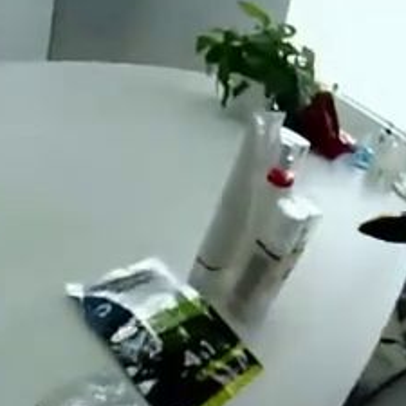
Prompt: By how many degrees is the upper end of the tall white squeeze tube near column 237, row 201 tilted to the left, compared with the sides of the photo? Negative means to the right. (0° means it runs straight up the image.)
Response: -21

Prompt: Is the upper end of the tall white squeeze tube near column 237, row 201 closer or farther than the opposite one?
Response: Closer.

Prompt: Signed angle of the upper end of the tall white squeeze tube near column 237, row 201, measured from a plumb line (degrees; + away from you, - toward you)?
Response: 1

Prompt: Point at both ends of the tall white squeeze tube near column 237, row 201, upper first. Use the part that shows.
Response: column 269, row 107 and column 199, row 293

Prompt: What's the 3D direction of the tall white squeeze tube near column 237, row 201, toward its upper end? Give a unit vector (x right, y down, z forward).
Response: (0.31, -0.85, -0.42)

